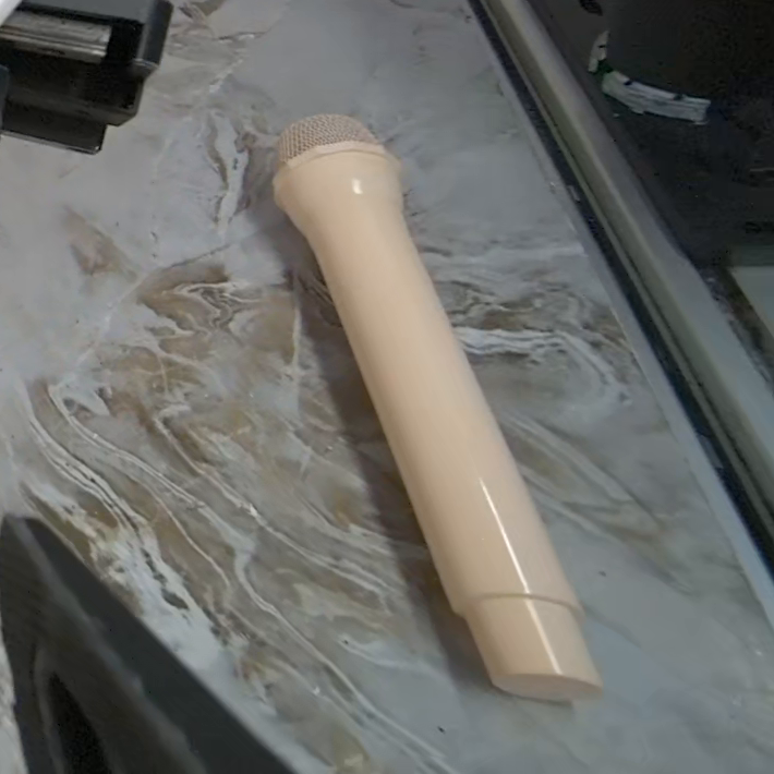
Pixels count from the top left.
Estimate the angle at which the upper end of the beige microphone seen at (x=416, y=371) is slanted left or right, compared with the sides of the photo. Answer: left by 23 deg
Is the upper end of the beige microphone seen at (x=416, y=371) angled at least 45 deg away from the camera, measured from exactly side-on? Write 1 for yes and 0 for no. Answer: 0
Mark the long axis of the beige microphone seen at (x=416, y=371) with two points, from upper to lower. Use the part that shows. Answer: (x=308, y=118) and (x=554, y=700)
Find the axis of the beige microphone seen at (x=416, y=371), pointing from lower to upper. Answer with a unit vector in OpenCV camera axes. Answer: x=-0.21, y=-0.83, z=0.52
